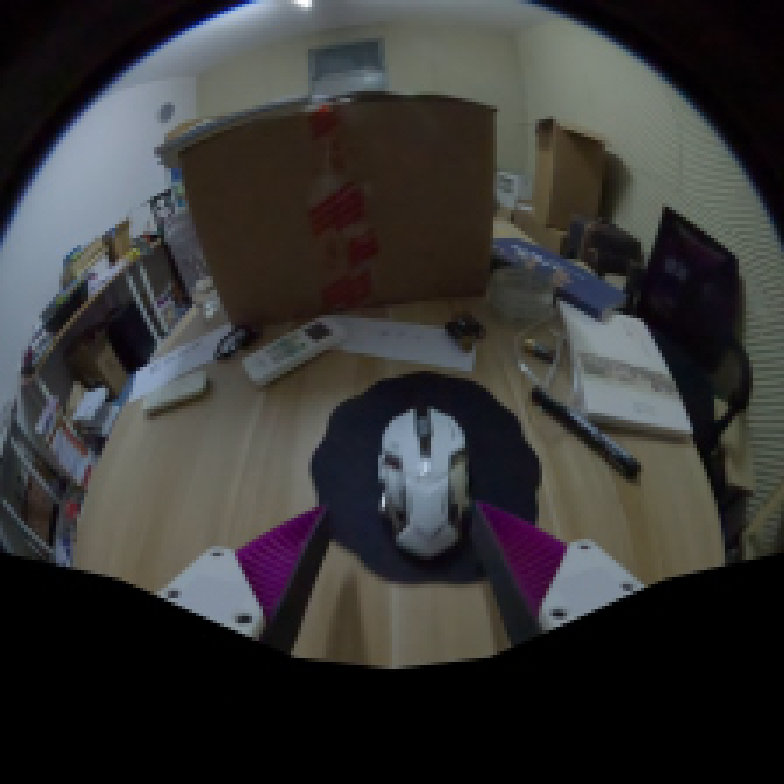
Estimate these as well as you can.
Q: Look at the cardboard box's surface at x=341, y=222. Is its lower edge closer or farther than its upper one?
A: farther
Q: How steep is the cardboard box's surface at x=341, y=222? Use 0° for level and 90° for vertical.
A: 89 degrees
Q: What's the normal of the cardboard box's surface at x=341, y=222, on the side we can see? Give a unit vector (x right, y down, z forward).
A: [0.15, 0.72, -0.68]
